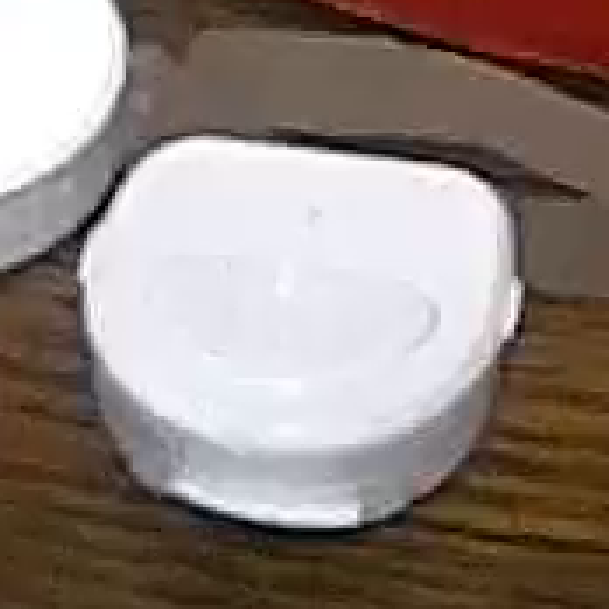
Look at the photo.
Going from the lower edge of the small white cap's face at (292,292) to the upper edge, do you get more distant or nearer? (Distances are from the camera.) More distant
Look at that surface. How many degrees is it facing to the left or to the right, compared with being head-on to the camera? 0 degrees
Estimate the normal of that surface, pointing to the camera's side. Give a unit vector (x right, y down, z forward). [0.00, -0.66, -0.75]
